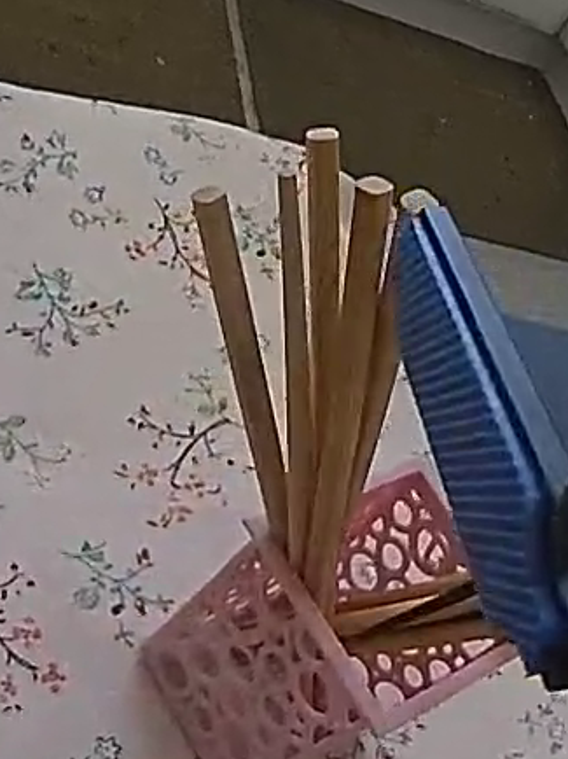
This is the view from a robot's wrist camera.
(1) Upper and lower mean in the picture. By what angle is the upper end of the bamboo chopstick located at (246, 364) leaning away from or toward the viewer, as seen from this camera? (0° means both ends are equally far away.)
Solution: 38 deg toward the viewer.
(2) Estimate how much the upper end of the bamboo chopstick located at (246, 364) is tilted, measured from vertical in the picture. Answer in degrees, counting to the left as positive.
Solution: 13
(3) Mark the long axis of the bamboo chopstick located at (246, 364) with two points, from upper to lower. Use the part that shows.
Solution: (207, 187) and (285, 539)
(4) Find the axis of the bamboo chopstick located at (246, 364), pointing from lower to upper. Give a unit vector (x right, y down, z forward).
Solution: x=-0.16, y=-0.77, z=-0.61
